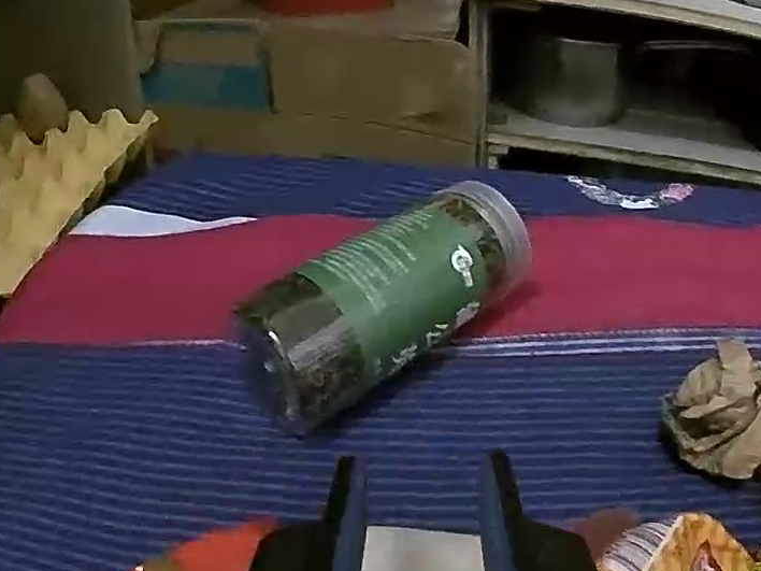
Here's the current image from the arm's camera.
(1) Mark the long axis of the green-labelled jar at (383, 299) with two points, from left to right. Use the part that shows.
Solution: (250, 388) and (517, 210)
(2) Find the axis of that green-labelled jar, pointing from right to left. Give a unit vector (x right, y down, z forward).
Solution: x=-0.73, y=0.47, z=-0.50
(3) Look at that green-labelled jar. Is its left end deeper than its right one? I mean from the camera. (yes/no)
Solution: No.
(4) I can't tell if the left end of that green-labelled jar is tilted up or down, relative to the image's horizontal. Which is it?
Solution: Down.
